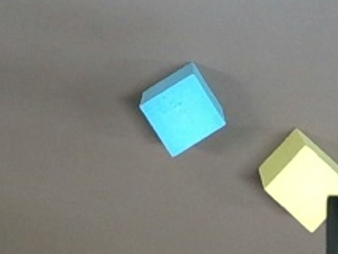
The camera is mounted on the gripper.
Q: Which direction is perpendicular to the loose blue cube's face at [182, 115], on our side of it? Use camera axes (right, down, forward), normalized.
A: [-0.05, 0.29, -0.96]
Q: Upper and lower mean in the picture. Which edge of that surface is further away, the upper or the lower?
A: Lower
